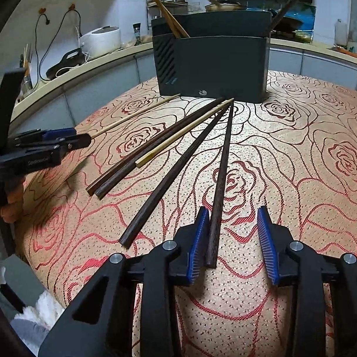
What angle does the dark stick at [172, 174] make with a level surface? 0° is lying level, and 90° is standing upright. 0°
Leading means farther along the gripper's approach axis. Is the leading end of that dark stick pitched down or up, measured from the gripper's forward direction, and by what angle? up by 28°
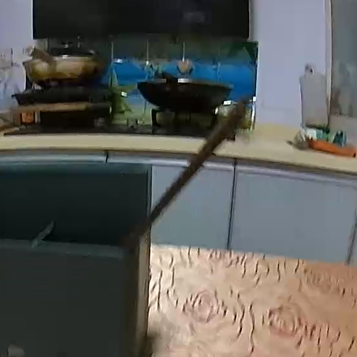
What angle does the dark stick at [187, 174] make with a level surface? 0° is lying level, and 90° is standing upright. 53°
